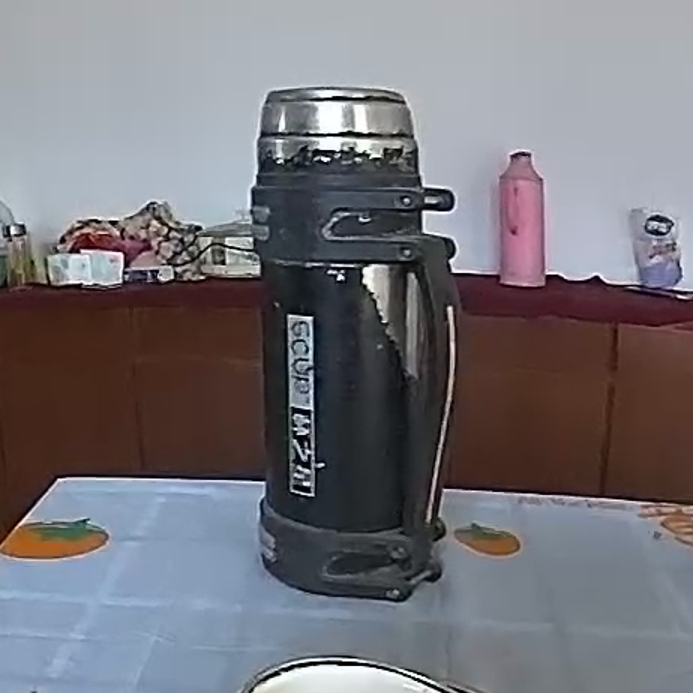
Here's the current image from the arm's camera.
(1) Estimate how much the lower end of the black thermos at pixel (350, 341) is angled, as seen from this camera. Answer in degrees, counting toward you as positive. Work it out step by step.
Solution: Ends: lower (356, 600); upper (328, 85)
Axis, upper to lower (right, down, forward): [0.04, 0.98, 0.19]
Result: -12
